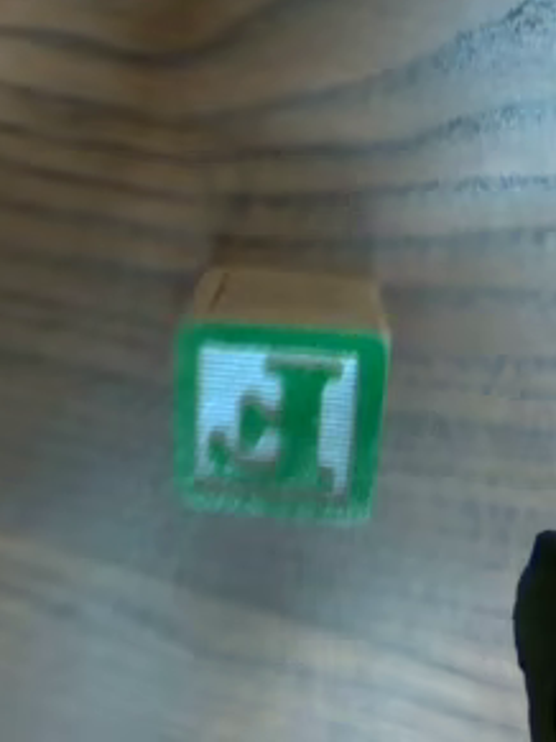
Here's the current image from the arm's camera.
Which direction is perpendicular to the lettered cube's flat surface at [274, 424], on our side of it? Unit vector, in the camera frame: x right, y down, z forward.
(-0.09, 0.39, -0.92)
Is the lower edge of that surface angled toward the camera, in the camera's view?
no
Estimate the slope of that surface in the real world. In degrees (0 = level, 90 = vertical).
3°
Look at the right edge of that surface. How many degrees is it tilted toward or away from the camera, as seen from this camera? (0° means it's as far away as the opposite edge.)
6° toward the camera
